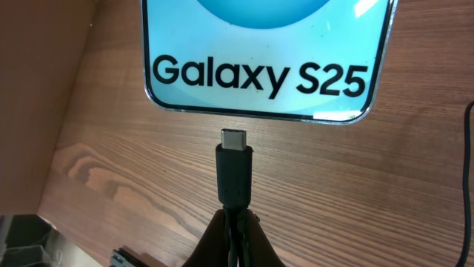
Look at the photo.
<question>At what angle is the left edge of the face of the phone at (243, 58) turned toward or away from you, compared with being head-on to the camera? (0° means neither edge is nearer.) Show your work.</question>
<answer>Normal (right, down, forward): (-0.20, 0.30, -0.93)
Result: Away from me by 10°.</answer>
